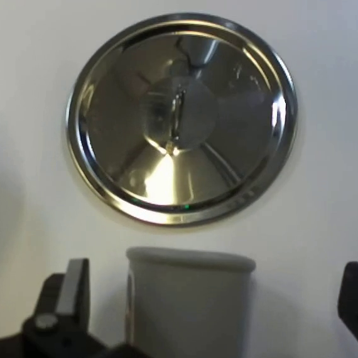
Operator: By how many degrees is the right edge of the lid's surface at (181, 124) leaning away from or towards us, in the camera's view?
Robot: 4° towards
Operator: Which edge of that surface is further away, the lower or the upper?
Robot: Upper
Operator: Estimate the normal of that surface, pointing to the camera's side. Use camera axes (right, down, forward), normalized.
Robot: (-0.07, -0.30, -0.95)
